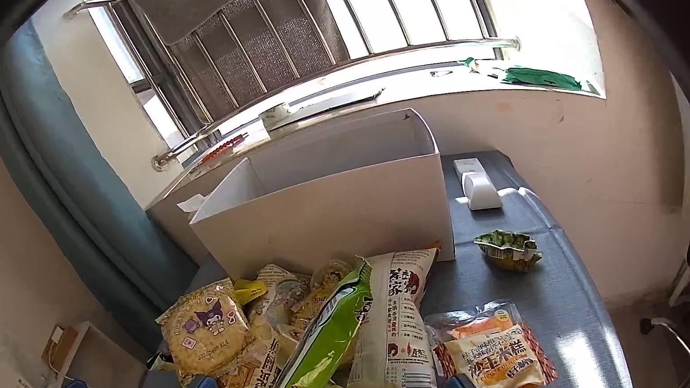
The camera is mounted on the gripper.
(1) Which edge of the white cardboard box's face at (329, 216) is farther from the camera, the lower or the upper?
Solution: Lower.
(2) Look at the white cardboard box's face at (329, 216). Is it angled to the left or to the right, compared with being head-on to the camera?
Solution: Left.
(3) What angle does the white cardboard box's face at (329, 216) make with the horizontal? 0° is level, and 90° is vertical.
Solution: 90 deg.
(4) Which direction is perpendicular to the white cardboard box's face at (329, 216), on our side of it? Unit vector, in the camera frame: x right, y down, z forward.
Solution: (-0.14, 0.50, -0.85)
